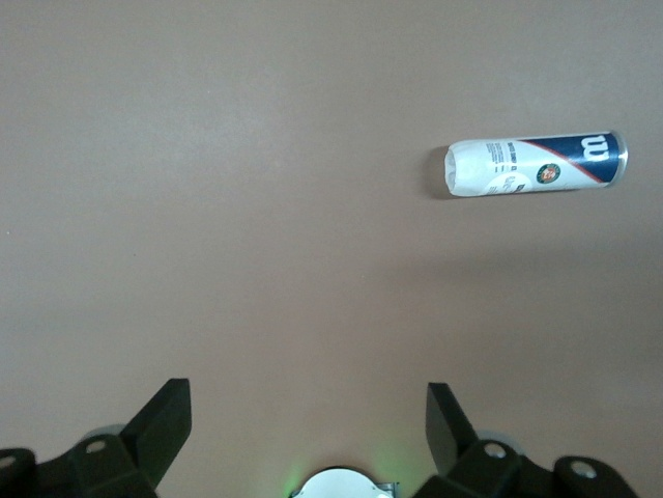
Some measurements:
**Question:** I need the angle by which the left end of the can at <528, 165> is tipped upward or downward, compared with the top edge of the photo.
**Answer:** down by 5°

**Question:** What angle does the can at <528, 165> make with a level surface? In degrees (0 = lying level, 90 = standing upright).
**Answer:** 0°

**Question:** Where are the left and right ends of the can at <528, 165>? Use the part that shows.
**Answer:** <445, 172> and <627, 156>

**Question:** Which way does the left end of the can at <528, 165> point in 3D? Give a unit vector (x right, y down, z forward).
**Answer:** x=-1.00, y=0.08, z=0.05

